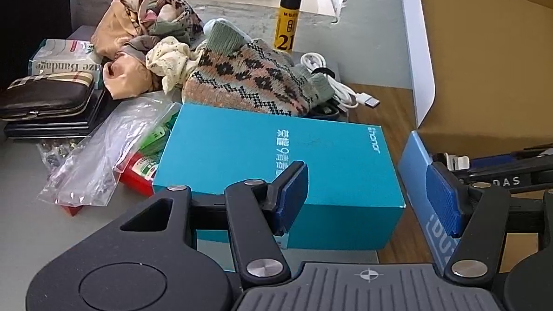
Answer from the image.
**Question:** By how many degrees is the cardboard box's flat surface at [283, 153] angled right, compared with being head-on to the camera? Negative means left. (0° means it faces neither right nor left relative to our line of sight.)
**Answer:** 9

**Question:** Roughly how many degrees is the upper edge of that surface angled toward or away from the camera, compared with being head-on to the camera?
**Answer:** Away by 46 deg.

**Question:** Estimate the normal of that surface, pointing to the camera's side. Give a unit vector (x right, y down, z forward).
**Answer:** x=0.10, y=-0.71, z=-0.70

